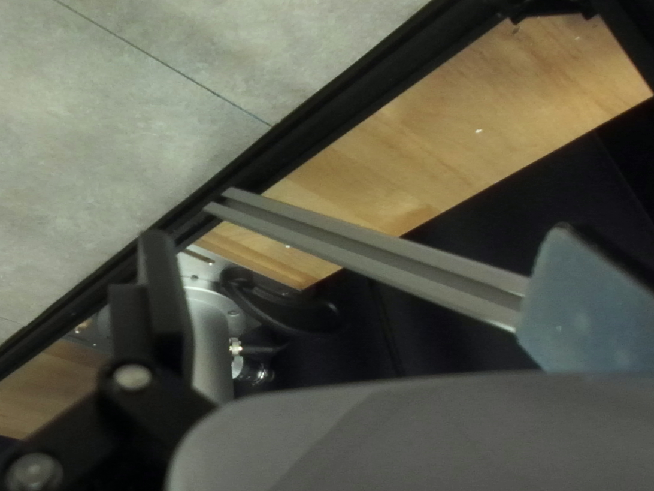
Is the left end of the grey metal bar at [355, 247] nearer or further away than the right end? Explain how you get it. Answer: Ends: left [210, 195]; right [524, 307]
Axis, right to left (right, down, forward): x=-0.70, y=-0.27, z=0.67
Result: further away
